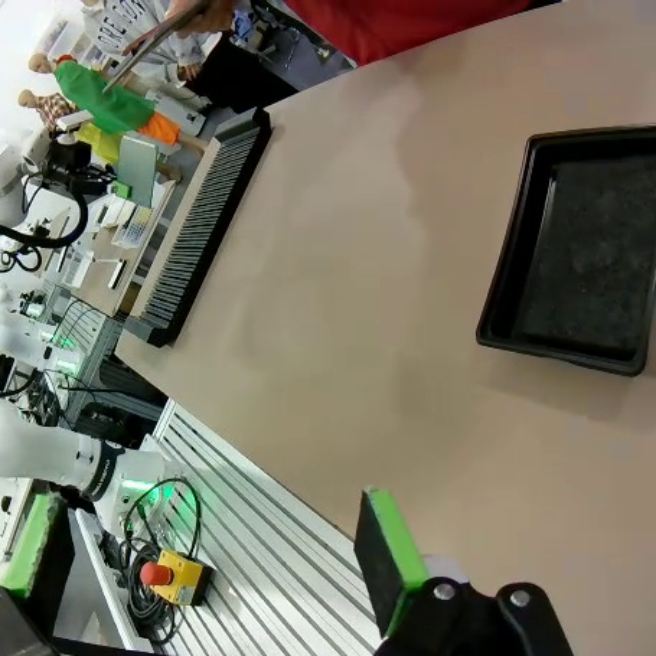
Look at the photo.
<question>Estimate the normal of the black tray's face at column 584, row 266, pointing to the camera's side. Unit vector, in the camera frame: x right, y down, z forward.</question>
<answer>[-0.72, -0.40, -0.57]</answer>
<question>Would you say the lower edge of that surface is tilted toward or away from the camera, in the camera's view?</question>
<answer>toward</answer>
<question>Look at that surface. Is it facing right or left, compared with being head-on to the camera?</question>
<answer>left</answer>
